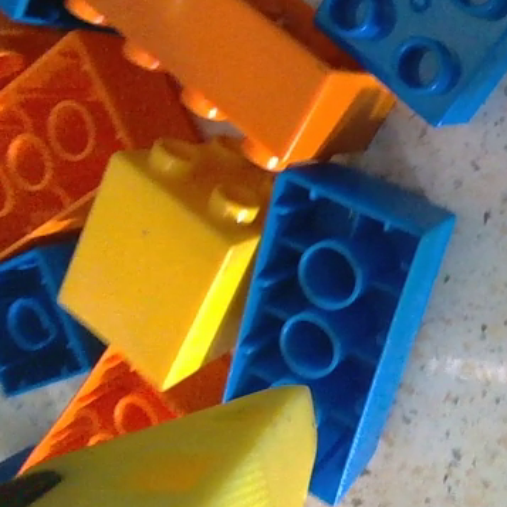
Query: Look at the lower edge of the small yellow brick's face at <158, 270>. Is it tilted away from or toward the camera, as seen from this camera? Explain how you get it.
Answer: Normal (right, down, forward): [-0.59, 0.24, -0.77]
Result: away from the camera
